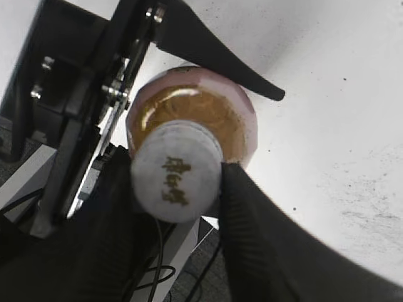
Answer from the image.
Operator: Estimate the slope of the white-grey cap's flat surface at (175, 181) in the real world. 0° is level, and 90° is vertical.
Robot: 6 degrees.
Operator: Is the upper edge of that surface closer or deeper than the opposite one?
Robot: Closer.
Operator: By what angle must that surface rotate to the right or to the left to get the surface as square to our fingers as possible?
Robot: Turn it 8 degrees to the right.
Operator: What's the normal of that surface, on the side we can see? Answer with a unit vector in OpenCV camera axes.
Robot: [-0.04, 0.17, -0.98]
